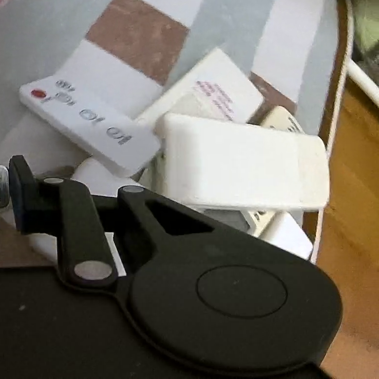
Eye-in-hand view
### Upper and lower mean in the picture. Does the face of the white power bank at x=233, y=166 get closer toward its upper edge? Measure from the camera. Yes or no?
No

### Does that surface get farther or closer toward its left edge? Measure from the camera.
Closer

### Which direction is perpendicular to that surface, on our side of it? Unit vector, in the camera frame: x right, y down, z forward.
[0.48, -0.18, -0.86]

